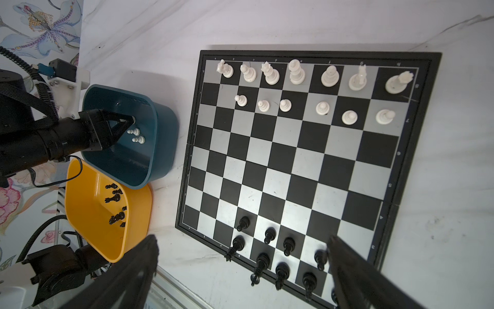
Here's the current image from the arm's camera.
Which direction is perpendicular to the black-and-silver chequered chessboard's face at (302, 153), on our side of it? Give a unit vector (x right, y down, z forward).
x=-0.39, y=0.06, z=-0.92
